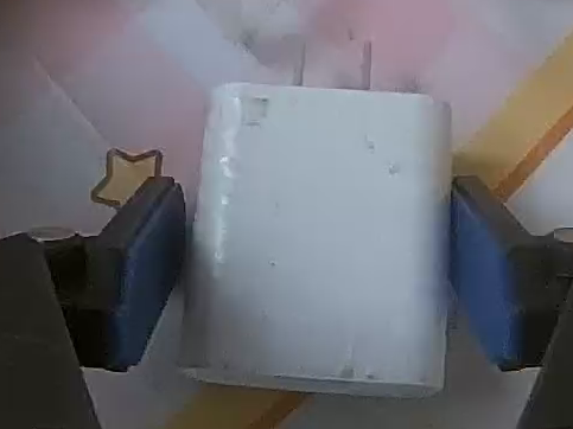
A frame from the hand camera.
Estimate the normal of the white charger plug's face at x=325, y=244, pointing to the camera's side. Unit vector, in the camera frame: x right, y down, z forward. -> (-0.03, -0.23, -0.97)
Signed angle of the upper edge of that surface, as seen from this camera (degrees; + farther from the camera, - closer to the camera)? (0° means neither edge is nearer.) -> 11
